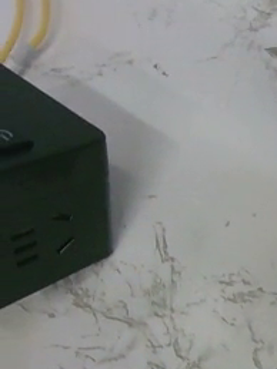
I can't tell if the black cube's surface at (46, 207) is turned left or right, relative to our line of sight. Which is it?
right
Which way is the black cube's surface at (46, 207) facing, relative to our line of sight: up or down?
down
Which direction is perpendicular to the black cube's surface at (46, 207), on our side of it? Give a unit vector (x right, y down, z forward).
(0.66, 0.45, -0.61)
